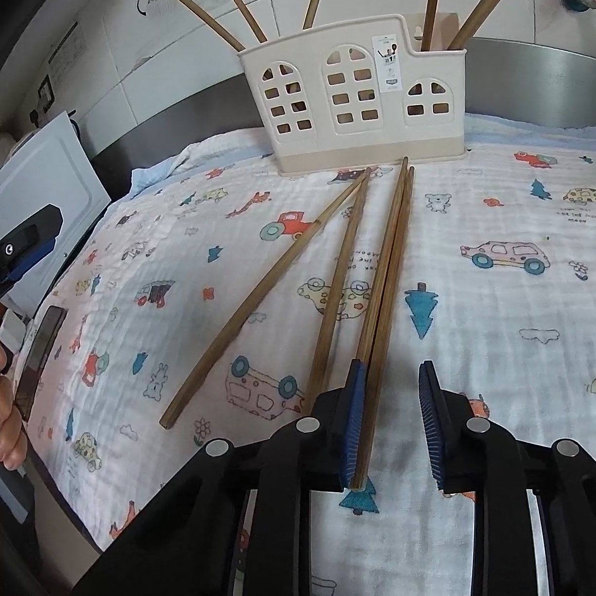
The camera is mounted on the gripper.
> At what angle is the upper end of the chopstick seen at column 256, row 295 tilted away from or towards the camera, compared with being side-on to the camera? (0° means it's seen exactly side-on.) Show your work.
Ends: upper column 365, row 174; lower column 165, row 428
Axis, lower to upper (right, down, forward): [0.59, -0.76, 0.28]
Result: 16 deg away.
